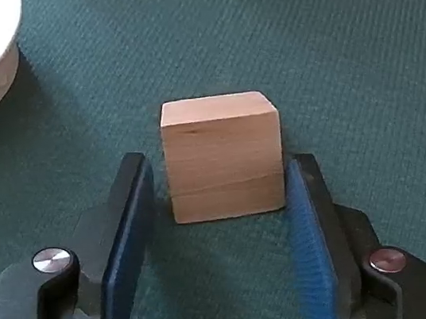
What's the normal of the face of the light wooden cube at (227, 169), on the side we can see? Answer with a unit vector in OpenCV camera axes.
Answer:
x=0.05, y=0.31, z=-0.95
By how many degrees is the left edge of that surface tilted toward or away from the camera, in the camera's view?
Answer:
5° toward
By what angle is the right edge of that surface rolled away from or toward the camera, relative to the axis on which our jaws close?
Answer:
3° away
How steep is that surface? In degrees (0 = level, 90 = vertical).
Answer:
45°
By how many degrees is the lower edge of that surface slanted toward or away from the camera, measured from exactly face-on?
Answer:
19° away
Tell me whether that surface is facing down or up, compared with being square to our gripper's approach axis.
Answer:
up
